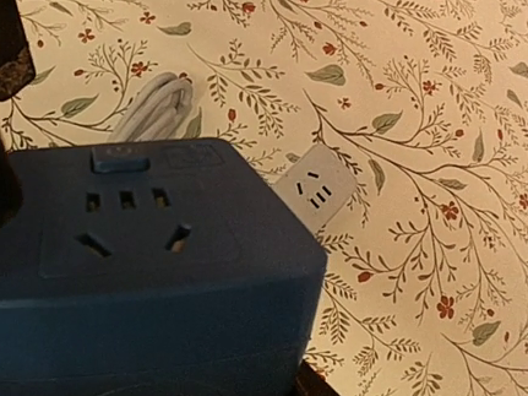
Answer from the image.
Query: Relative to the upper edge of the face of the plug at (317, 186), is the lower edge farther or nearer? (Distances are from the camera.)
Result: nearer
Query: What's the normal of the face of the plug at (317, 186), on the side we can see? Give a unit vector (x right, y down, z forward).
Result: (0.17, -0.20, -0.96)
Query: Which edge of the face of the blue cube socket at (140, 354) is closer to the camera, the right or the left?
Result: left
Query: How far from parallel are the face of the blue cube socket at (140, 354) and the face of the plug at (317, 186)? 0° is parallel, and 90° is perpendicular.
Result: 41 degrees
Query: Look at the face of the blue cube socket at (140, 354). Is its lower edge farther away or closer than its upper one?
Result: farther away
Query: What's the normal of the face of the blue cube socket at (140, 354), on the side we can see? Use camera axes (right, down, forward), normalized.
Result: (0.39, 0.44, -0.81)
